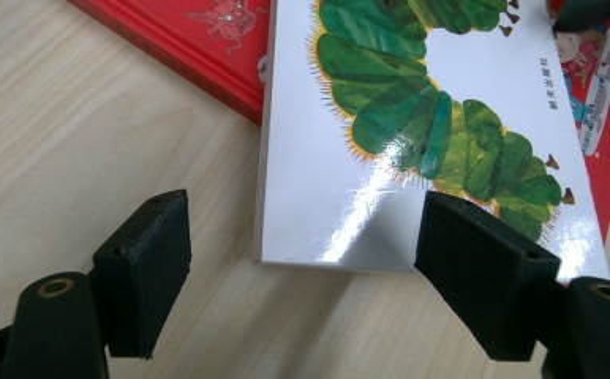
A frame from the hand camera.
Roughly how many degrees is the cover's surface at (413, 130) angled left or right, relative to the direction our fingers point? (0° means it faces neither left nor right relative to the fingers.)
12° right

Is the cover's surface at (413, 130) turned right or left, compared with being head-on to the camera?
right

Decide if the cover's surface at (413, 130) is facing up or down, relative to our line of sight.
up

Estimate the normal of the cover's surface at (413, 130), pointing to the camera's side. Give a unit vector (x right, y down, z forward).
(0.26, -0.27, -0.93)

